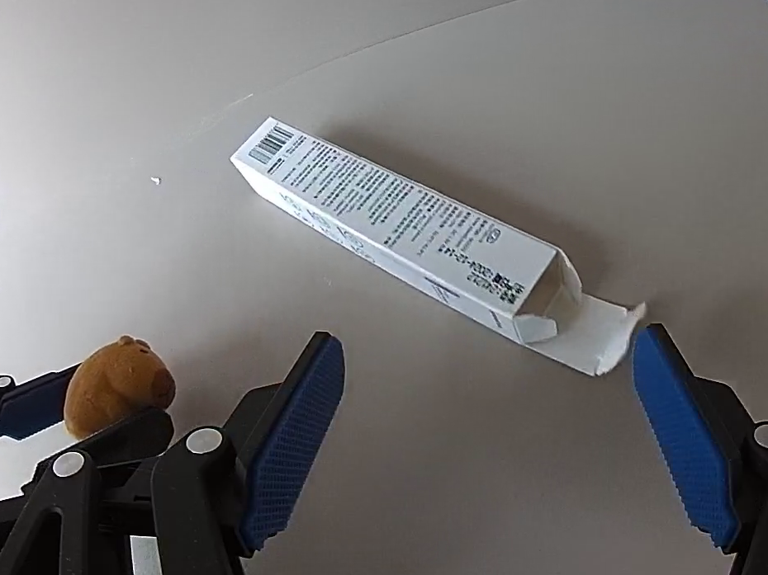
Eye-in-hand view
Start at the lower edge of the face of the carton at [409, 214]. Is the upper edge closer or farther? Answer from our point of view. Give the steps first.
Normal (right, down, forward): (-0.29, -0.46, -0.84)
Result: Farther
